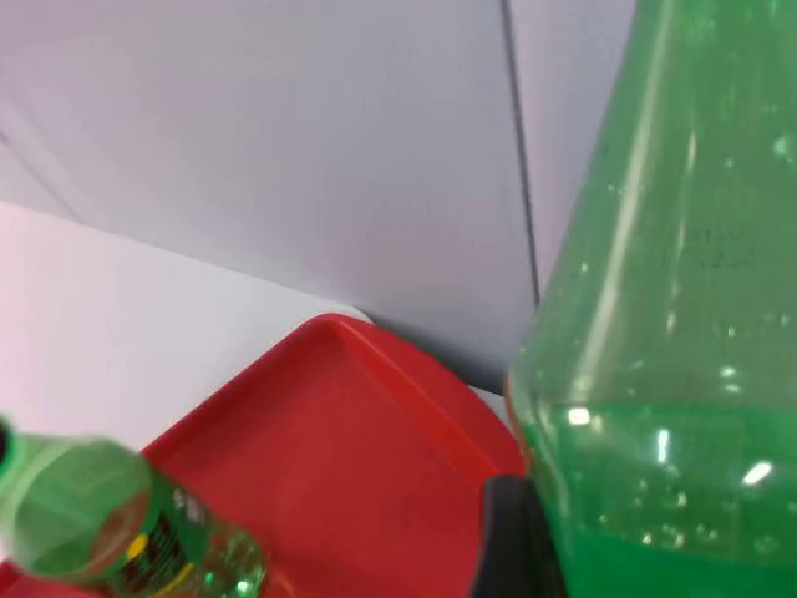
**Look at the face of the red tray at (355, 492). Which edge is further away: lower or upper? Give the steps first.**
Normal (right, down, forward): x=-0.24, y=-0.48, z=-0.84
Result: The upper edge.

